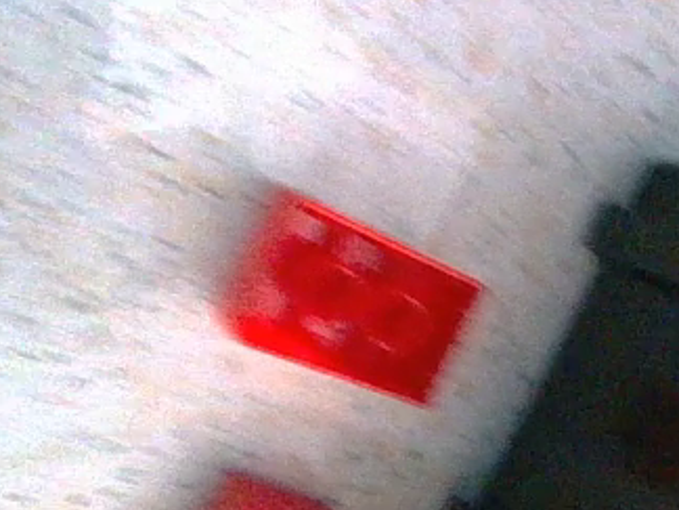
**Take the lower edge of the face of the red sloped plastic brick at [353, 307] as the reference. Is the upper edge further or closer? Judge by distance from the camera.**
closer

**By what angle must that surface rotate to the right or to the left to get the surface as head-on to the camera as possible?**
turn it 19 degrees to the left

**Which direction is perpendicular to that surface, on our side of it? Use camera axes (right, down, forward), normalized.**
[0.30, 0.22, -0.93]

